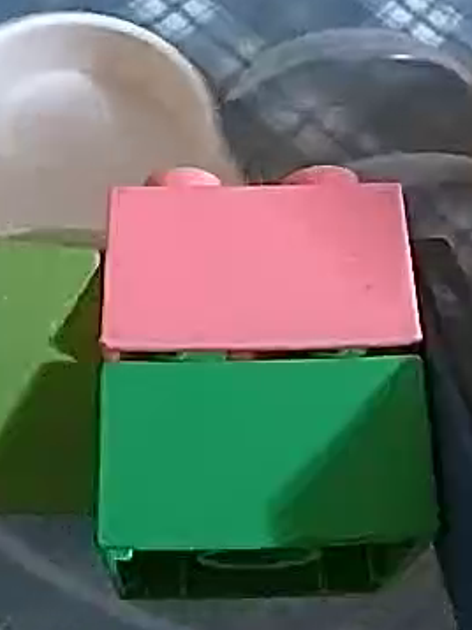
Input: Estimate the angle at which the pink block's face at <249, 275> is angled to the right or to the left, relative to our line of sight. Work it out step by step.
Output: Normal (right, down, forward): [0.07, -0.42, -0.90]
Result: To the right by 5°.
